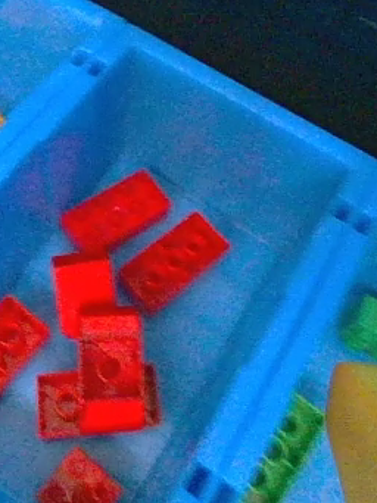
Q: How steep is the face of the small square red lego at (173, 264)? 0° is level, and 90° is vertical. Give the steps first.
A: Normal (right, down, forward): [0.18, -0.31, -0.93]
Up: [0.14, -0.37, -0.92]
Result: 4 degrees.
